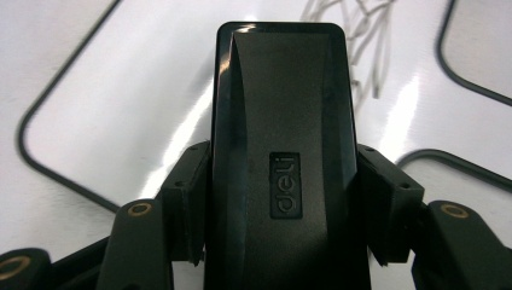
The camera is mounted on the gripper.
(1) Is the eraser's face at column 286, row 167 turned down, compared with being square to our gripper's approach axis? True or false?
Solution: False.
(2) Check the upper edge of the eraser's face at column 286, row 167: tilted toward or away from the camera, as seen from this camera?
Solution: Away.
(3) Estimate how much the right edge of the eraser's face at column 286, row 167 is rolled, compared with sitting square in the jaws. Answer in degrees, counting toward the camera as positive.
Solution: -2
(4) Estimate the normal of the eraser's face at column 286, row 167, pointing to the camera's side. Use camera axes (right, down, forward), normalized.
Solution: (0.03, -0.26, -0.97)
